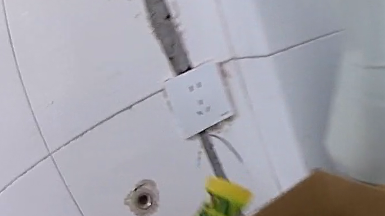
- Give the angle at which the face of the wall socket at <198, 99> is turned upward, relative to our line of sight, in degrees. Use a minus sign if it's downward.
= -3
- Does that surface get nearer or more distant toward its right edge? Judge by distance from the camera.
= More distant
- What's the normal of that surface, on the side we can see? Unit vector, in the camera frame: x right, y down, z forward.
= (0.14, 0.08, -0.99)
